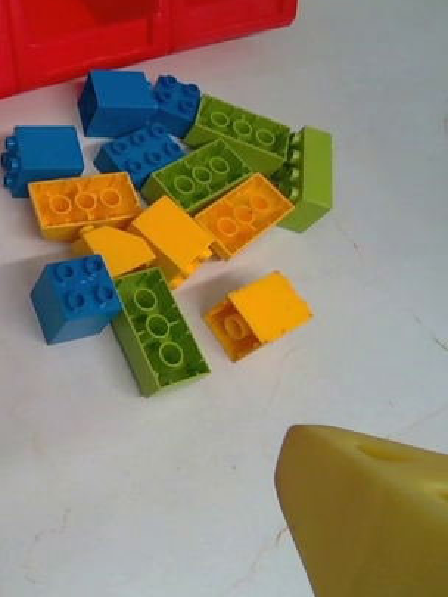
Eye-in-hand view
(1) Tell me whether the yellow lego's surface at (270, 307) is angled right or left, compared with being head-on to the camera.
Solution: right
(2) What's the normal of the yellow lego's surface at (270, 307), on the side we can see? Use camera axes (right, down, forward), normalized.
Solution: [0.46, -0.41, -0.79]
